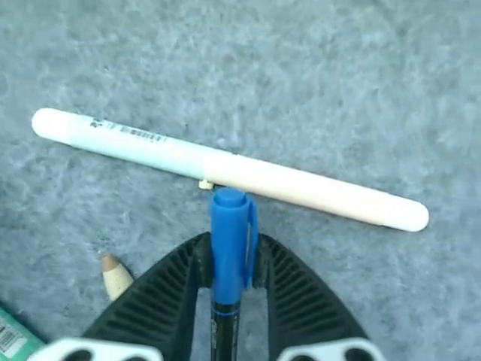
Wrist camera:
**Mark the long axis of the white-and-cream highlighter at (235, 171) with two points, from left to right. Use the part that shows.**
(32, 116) and (427, 223)

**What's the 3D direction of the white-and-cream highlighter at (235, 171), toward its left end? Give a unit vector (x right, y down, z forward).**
[-0.97, -0.26, 0.03]

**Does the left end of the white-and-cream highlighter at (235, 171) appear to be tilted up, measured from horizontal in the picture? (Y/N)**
Y

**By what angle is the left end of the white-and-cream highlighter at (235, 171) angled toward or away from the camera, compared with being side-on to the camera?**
away by 4°

